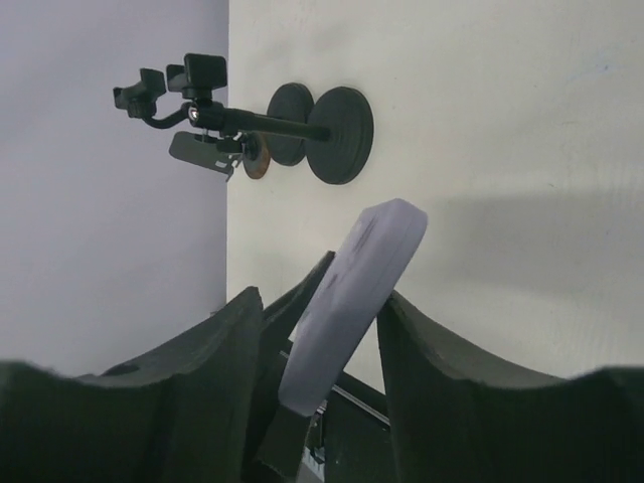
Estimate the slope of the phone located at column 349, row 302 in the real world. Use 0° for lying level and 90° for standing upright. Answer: 22 degrees.
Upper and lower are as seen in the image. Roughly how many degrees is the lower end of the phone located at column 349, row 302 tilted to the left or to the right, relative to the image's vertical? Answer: 30 degrees left.
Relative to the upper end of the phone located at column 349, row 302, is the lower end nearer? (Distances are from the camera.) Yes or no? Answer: No.
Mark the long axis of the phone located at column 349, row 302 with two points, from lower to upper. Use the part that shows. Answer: column 288, row 408 and column 407, row 201
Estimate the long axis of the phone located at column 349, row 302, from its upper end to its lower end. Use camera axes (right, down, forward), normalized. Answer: x=-0.49, y=0.87, z=0.08
